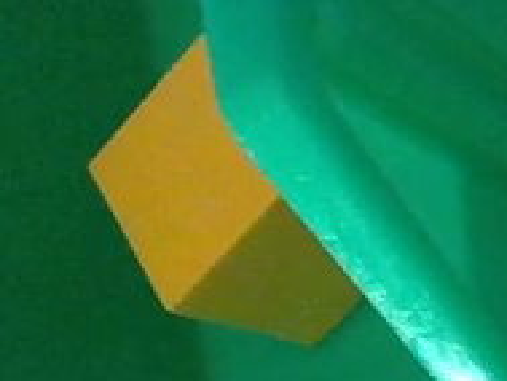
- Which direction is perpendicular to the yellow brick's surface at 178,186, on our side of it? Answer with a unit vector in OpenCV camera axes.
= [-0.73, -0.23, -0.65]
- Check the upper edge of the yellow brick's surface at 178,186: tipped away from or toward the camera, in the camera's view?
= Away from the camera
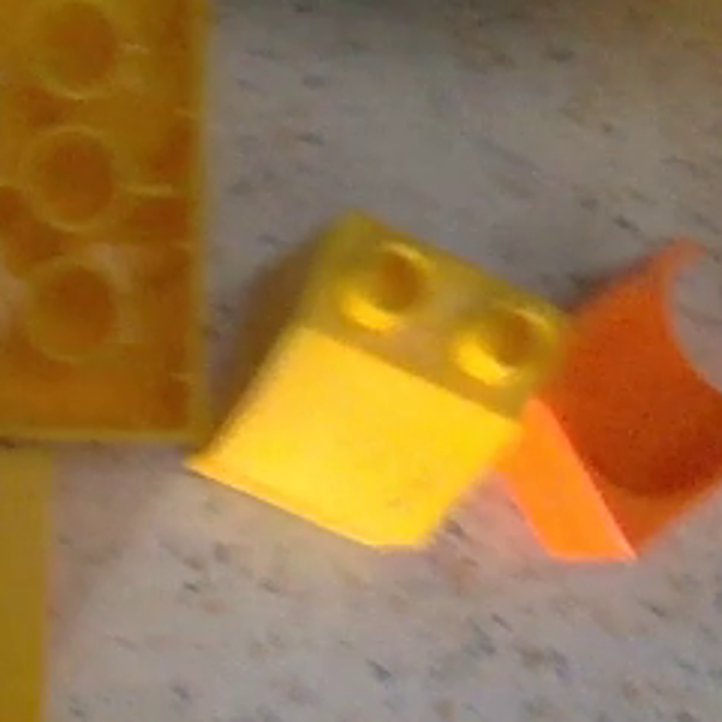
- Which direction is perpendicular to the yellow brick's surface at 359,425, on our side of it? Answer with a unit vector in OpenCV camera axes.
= [0.02, 0.56, -0.82]
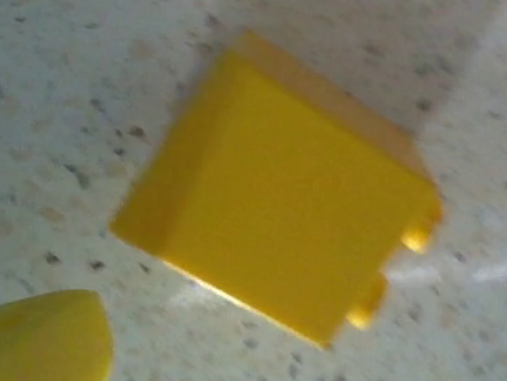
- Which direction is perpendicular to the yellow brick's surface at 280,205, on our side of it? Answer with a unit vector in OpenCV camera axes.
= [-0.09, 0.36, -0.93]
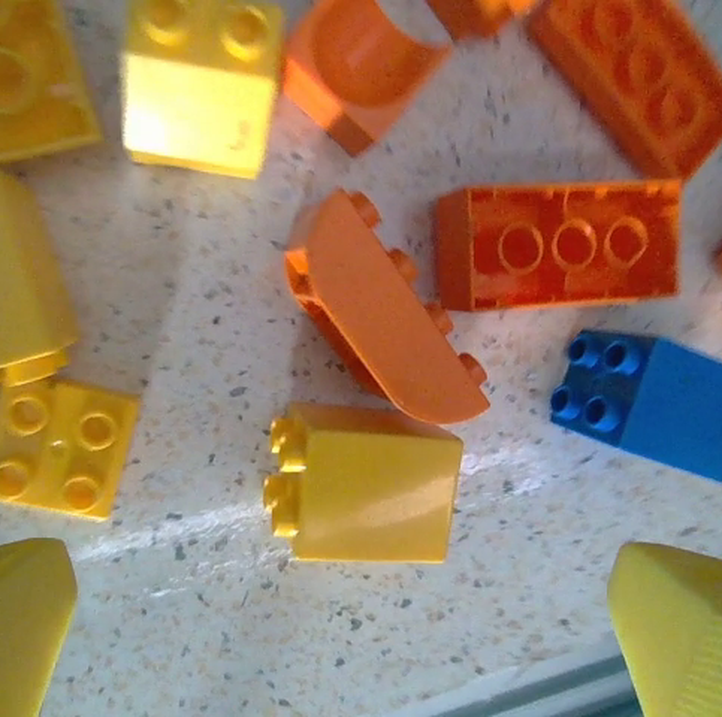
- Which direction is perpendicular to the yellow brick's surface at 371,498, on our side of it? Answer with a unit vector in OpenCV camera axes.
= [0.25, 0.11, -0.96]
